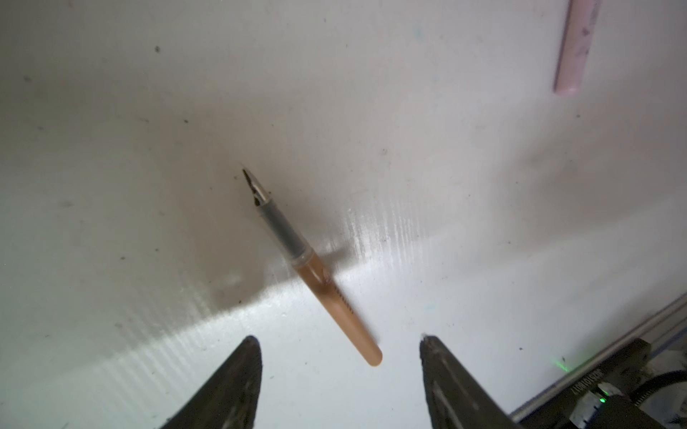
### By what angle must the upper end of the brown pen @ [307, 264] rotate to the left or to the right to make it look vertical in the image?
Turn it right by 35 degrees.

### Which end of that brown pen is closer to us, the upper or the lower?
Upper.

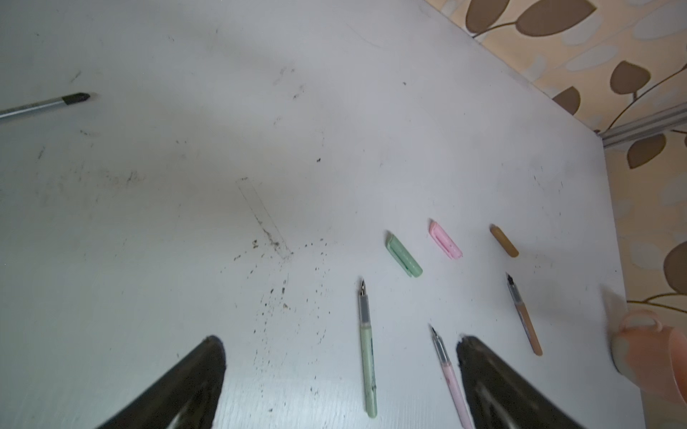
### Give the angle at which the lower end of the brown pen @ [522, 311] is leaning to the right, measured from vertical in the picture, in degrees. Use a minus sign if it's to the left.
22

